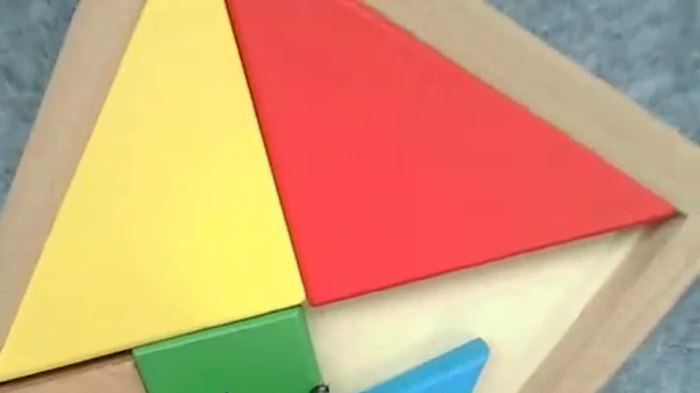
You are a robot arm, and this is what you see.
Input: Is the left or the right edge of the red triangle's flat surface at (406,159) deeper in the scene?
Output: The right edge
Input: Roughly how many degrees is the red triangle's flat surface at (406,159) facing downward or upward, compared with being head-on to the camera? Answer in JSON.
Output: {"direction": "down", "degrees": 5}
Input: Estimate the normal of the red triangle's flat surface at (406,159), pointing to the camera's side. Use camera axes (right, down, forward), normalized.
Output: [0.09, 0.13, -0.99]
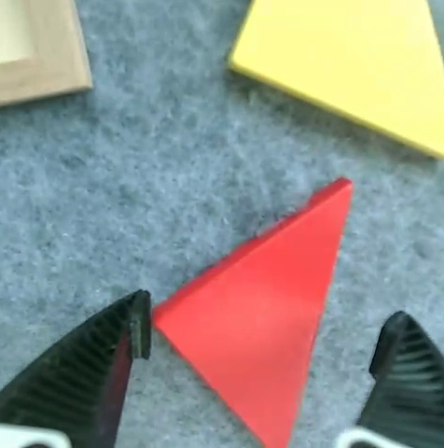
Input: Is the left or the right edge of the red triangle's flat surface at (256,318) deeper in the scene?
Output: The right edge
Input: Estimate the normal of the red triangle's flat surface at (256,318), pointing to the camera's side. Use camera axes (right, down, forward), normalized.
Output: [0.17, 0.29, -0.94]
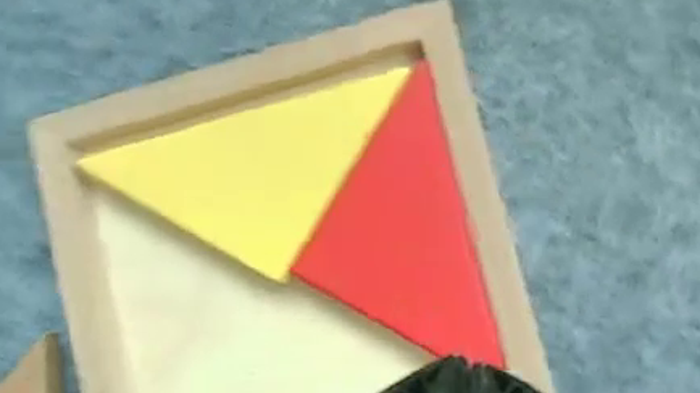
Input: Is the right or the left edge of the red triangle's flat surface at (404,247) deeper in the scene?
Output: The left edge
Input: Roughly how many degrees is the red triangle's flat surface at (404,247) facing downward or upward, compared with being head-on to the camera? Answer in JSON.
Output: {"direction": "up", "degrees": 6}
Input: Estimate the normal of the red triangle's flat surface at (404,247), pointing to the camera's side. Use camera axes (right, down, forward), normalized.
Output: [-0.24, -0.16, -0.96]
